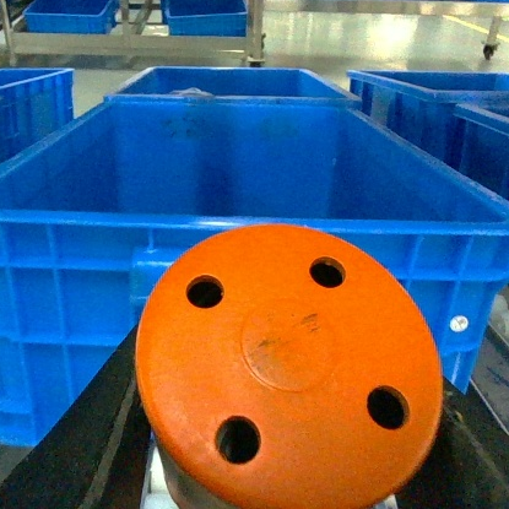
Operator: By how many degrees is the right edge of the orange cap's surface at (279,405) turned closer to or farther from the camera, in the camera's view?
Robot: 6 degrees farther from the camera
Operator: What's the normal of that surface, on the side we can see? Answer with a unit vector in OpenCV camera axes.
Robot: (0.05, -0.37, -0.93)
